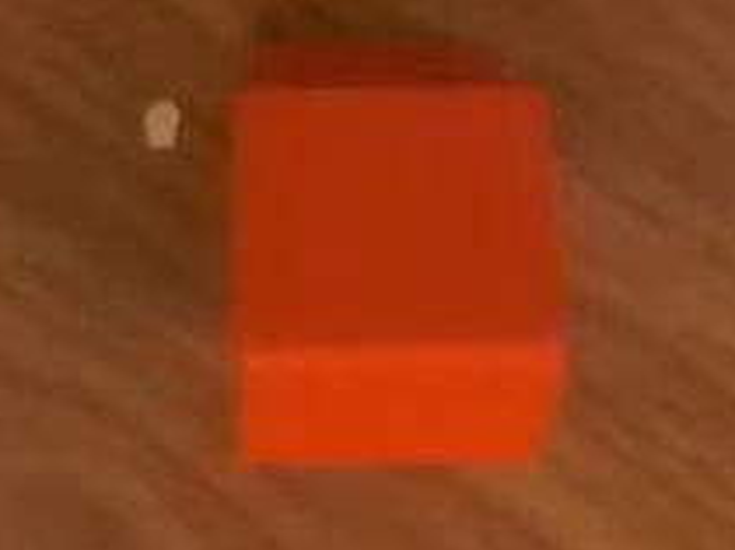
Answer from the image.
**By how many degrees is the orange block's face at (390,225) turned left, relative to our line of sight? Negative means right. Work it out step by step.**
Normal (right, down, forward): x=-0.04, y=-0.48, z=-0.88
Result: 2

